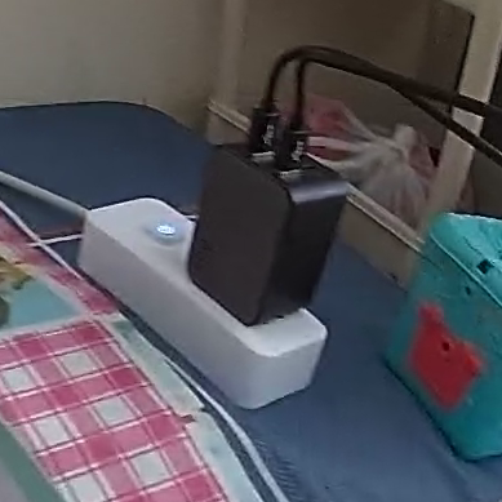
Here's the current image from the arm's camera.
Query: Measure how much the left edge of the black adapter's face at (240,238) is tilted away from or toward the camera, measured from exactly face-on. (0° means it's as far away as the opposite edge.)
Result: 40° away
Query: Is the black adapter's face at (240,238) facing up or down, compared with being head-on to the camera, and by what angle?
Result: 18° down
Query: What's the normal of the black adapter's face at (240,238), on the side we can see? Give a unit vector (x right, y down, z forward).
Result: [-0.62, 0.24, -0.75]
